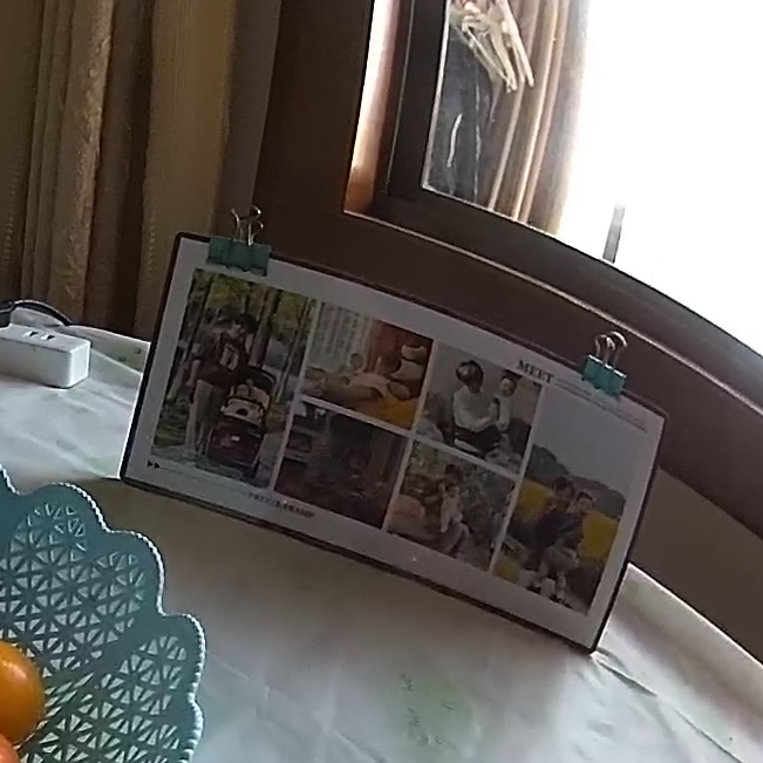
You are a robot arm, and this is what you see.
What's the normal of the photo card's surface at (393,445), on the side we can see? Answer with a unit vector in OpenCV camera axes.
x=0.12, y=-0.06, z=-0.99

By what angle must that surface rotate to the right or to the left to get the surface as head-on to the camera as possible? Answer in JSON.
{"turn": "left", "degrees": 8}

